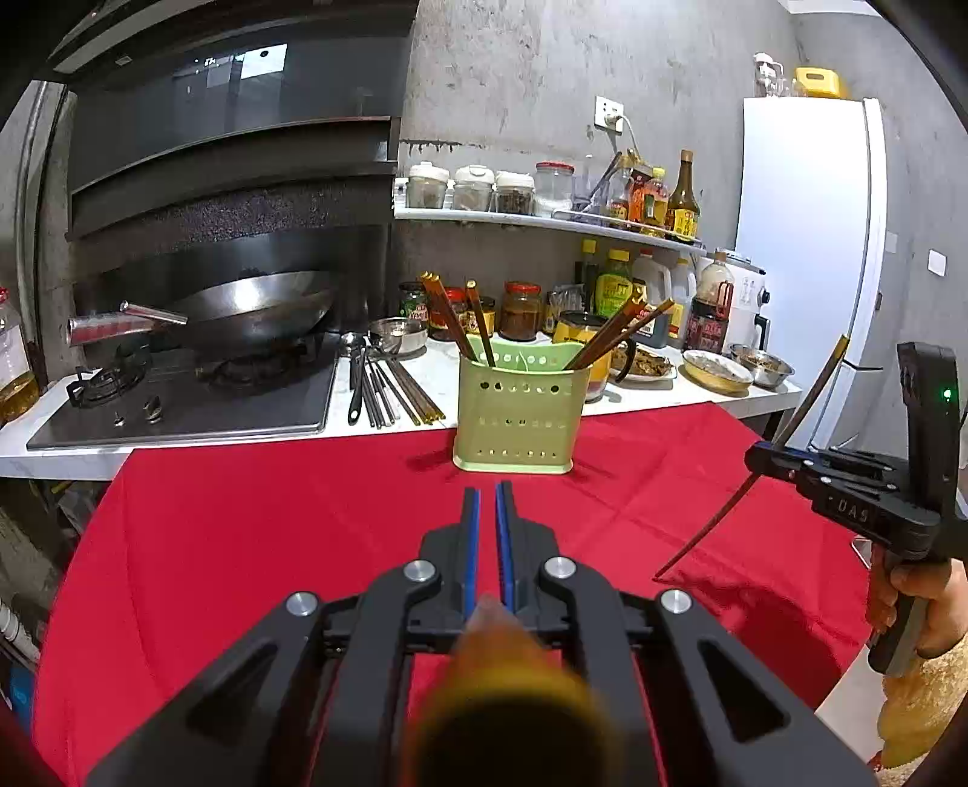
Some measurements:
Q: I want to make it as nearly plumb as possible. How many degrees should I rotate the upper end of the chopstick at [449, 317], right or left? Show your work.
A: Ends: upper [425, 271]; lower [473, 362]
Axis, lower to upper (right, down, forward): (-0.28, -0.52, -0.81)
Up: (0.08, -0.89, -0.45)
Result: turn it right by 25 degrees
